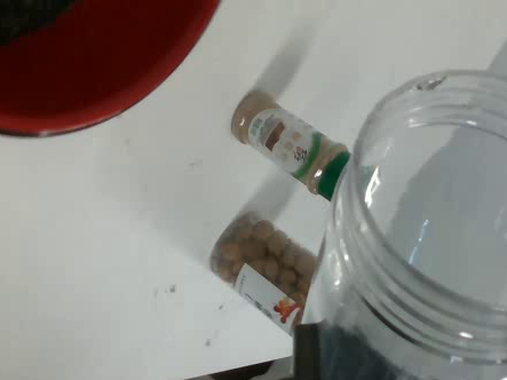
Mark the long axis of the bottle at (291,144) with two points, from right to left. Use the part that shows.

(343,181) and (238,106)

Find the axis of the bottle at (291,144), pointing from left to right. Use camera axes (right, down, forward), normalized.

[0.71, 0.54, -0.45]

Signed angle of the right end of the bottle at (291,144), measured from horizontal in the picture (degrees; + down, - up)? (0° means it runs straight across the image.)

35

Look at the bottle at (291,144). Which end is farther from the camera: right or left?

left

